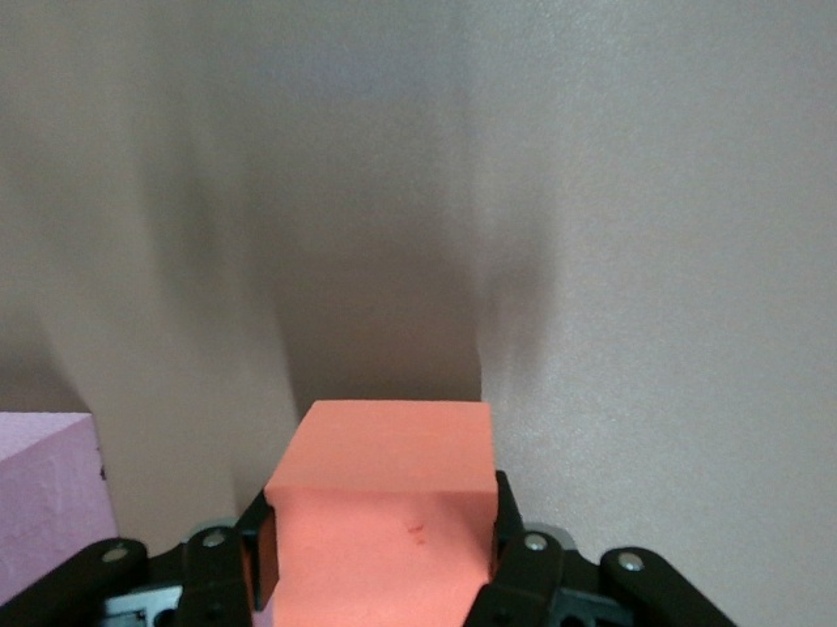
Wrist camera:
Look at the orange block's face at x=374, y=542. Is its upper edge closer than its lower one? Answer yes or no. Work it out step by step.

Normal (right, down, forward): x=-0.10, y=0.19, z=-0.98
Result: Yes

